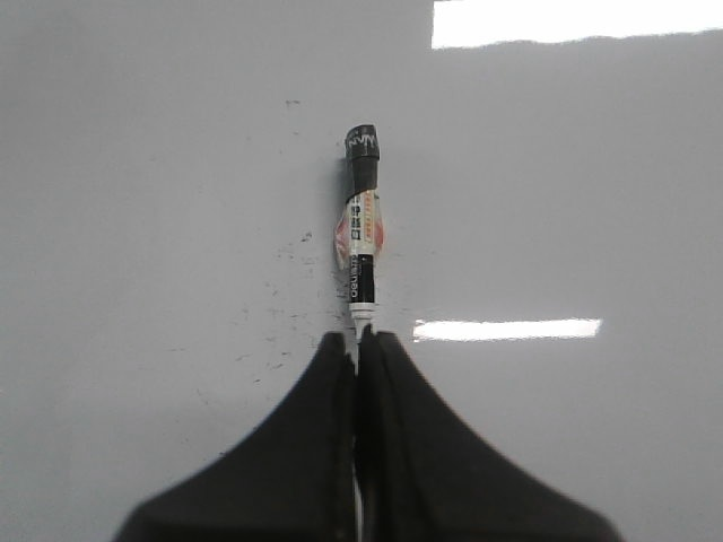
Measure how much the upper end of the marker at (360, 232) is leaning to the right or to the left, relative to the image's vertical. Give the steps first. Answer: Ends: upper (364, 124); lower (357, 339)
Result: right by 2°
